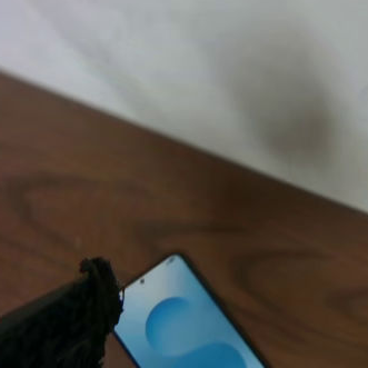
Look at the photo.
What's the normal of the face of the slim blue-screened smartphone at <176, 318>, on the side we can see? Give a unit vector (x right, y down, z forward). [0.10, -0.38, -0.92]
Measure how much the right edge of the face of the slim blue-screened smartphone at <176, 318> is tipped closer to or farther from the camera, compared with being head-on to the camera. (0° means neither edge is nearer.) Farther from the camera by 4°.
